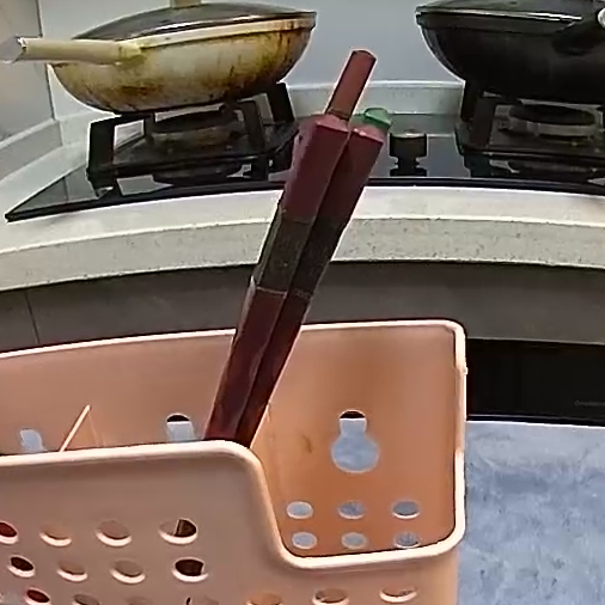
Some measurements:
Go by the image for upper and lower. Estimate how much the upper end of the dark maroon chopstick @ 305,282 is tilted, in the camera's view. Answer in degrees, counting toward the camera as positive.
27
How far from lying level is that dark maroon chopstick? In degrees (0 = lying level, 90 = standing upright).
64 degrees.
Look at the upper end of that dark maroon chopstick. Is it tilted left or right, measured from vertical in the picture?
Right.
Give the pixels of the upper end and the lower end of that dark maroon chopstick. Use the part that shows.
375,126 and 240,442
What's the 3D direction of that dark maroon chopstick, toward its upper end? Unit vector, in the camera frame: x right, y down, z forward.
[0.34, -0.83, -0.45]
